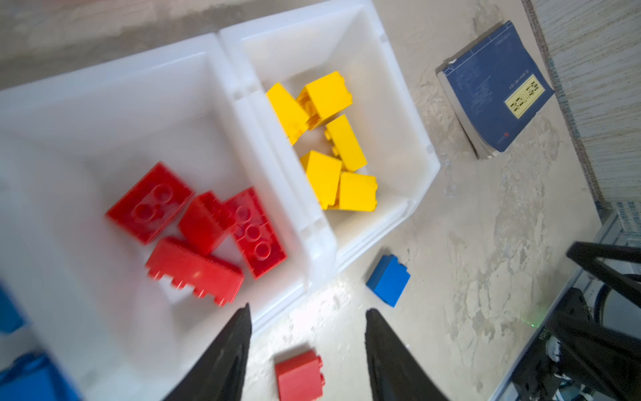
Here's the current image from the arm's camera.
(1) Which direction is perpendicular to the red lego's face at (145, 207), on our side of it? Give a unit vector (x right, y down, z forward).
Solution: x=0.41, y=-0.05, z=-0.91
